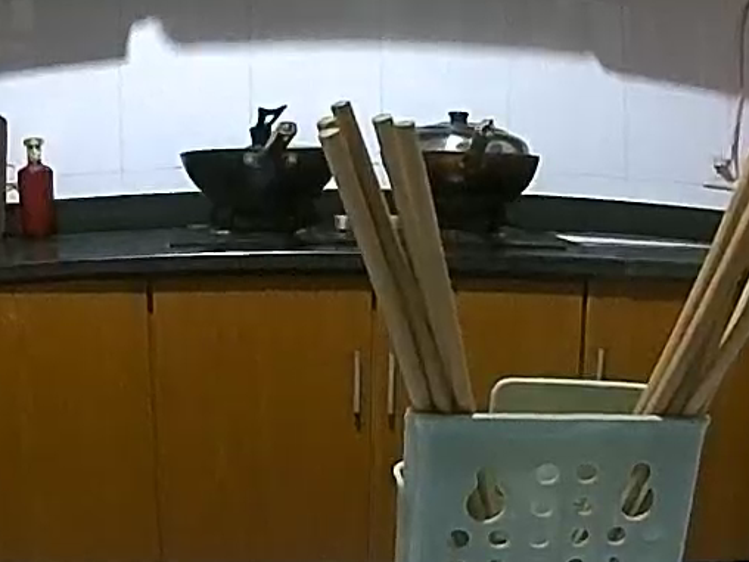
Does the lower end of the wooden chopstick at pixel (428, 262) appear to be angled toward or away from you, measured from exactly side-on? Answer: Away.
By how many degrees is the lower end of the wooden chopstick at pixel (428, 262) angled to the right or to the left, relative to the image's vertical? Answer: 13° right.
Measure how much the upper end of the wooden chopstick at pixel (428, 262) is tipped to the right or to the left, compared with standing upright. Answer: 14° left.
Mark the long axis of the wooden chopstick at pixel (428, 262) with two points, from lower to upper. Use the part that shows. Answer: (462, 413) and (390, 113)
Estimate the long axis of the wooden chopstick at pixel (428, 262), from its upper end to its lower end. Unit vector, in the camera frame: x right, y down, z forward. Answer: (0.23, 0.87, 0.44)
